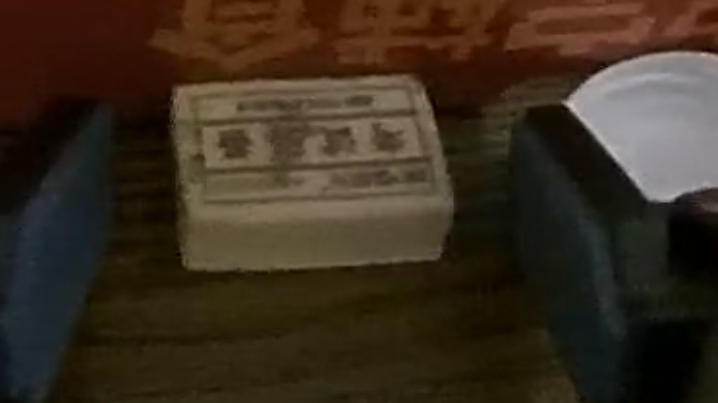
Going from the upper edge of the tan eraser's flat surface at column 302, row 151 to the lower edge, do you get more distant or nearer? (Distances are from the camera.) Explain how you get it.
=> Normal (right, down, forward): x=0.09, y=-0.60, z=-0.80
Result: nearer
